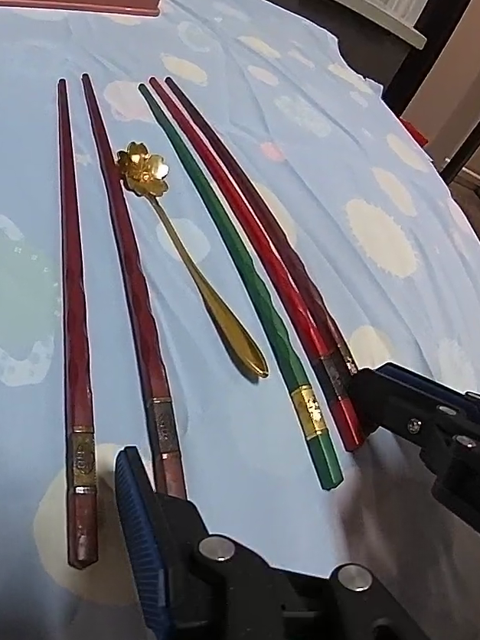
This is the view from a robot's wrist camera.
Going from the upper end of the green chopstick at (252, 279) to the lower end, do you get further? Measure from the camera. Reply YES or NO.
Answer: NO
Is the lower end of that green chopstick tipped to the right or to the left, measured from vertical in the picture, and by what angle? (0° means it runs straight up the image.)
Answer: 26 deg to the right.
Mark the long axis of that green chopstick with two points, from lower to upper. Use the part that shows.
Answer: (334, 488) and (140, 84)
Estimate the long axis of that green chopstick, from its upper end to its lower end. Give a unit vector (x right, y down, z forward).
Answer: (0.37, 0.84, -0.40)
